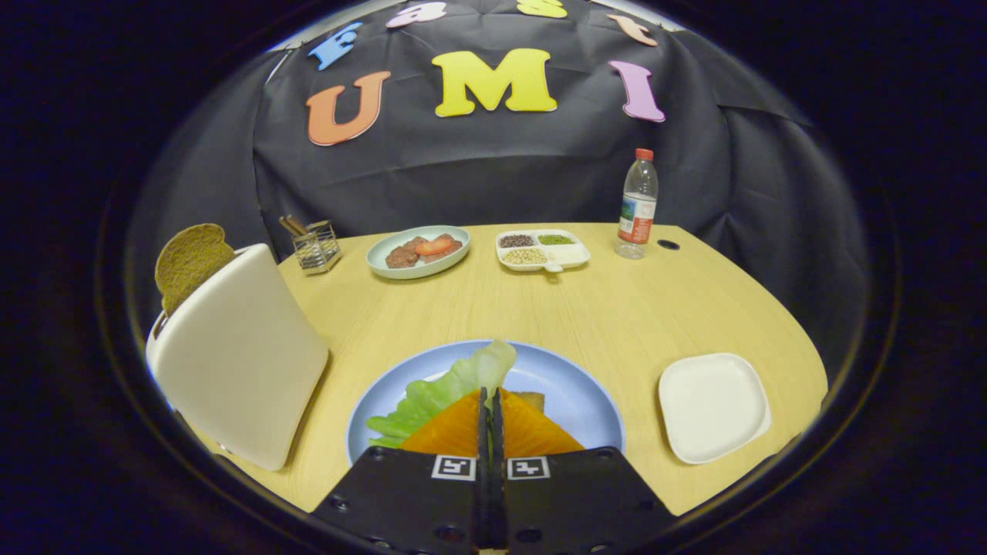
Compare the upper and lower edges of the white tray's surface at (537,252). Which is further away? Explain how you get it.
Normal (right, down, forward): [-0.06, -0.83, -0.55]
Result: upper
